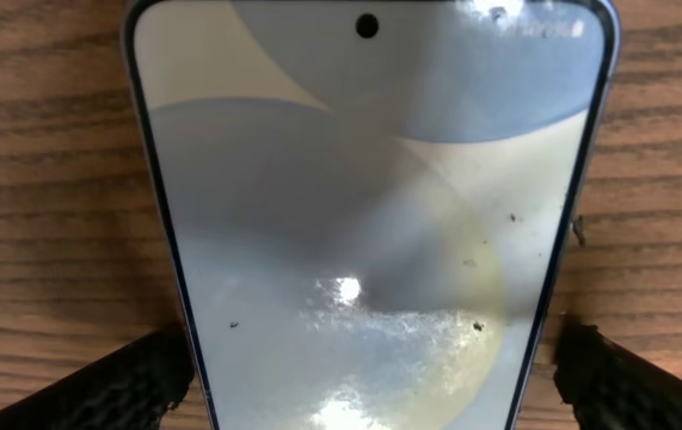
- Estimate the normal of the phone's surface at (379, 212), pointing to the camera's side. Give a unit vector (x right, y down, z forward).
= (-0.05, 0.44, -0.90)
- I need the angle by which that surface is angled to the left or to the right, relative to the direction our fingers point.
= 1 deg to the left
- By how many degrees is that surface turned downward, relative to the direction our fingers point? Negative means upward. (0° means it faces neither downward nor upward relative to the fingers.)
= 0
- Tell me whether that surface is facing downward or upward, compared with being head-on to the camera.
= downward
